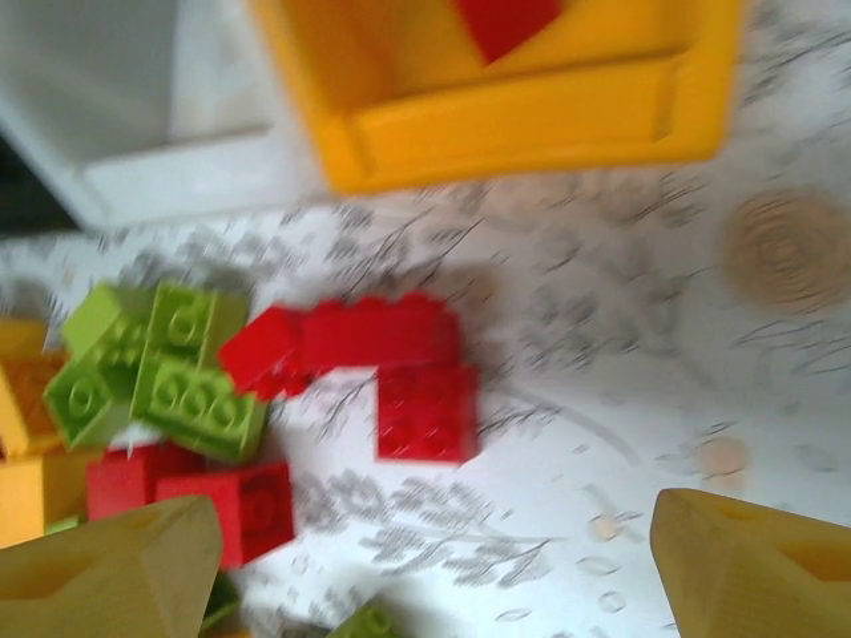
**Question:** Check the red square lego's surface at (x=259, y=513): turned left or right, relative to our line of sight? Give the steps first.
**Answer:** Normal (right, down, forward): x=0.92, y=-0.16, z=-0.35
Result: right

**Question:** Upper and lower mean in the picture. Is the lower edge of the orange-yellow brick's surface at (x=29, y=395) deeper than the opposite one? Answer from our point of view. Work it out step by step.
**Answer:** Normal (right, down, forward): x=0.66, y=-0.62, z=-0.43
Result: nope

